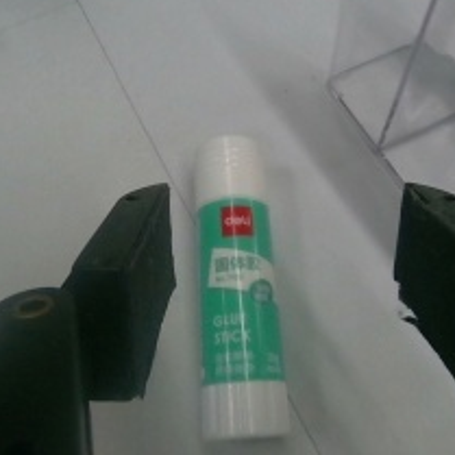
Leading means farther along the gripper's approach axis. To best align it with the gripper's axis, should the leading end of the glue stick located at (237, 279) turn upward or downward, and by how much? turn it down by 44°
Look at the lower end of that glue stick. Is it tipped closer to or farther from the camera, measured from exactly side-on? closer
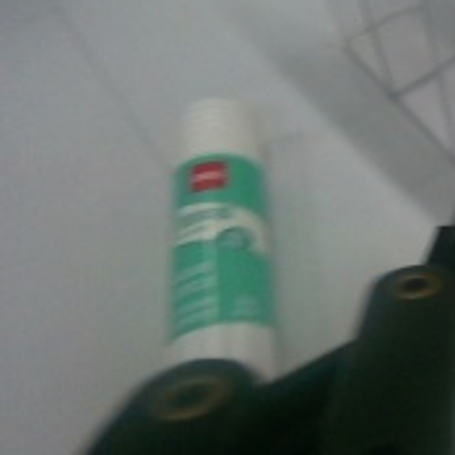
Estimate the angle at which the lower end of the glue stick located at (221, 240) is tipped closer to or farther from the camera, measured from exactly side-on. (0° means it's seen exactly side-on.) closer by 36°
